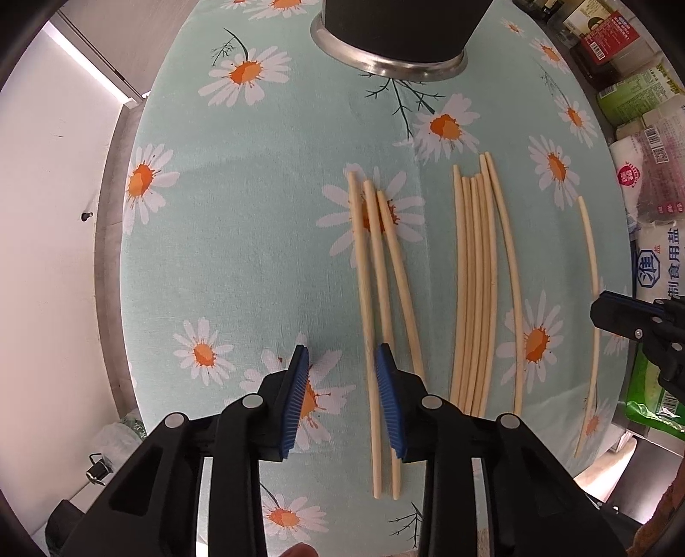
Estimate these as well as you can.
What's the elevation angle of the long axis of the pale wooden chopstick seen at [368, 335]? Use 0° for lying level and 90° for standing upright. 1°
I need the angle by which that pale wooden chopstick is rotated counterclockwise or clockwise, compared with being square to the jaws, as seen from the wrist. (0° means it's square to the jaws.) counterclockwise by 6°
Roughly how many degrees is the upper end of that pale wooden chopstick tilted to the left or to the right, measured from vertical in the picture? to the left by 5°
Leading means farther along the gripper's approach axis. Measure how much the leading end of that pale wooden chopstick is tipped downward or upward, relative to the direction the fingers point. upward by 75°
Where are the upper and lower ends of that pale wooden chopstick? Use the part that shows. [352, 170] and [378, 498]
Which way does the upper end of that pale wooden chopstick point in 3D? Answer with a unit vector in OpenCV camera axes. [-0.09, -1.00, 0.02]
